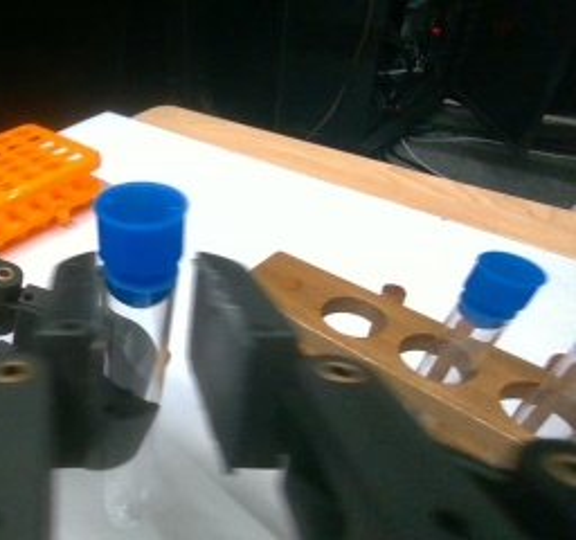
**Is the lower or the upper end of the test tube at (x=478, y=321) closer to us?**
upper

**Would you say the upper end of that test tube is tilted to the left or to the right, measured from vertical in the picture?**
right

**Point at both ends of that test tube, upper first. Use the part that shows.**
(x=517, y=255) and (x=441, y=383)

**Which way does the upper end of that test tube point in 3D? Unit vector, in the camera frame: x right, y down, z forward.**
x=0.15, y=-0.76, z=-0.63

